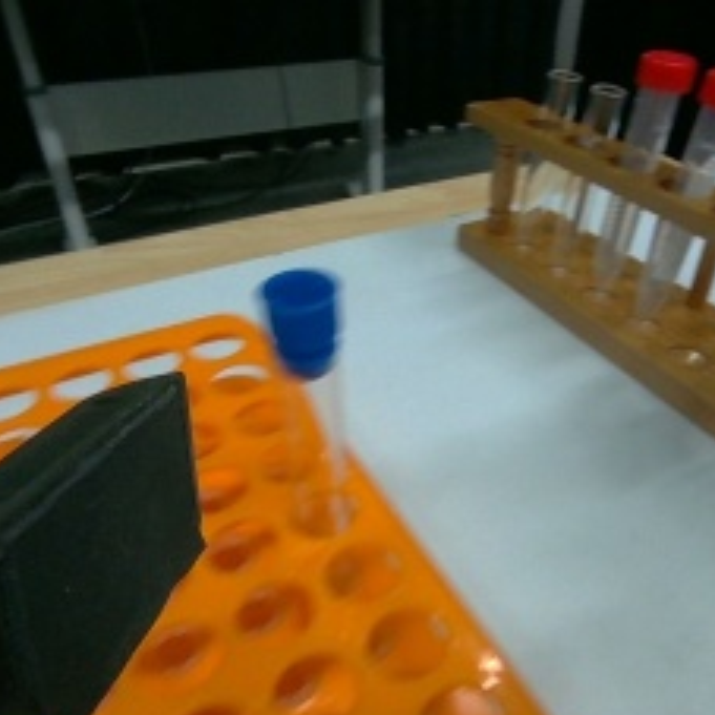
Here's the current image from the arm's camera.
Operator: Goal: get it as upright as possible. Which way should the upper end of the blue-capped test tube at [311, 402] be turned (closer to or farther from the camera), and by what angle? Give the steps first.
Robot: Ends: upper [301, 269]; lower [322, 537]
Axis, lower to upper (right, down, forward): x=-0.01, y=-0.77, z=-0.63
Up: x=-0.03, y=-0.81, z=-0.59
Result: turn it farther from the camera by 3 degrees
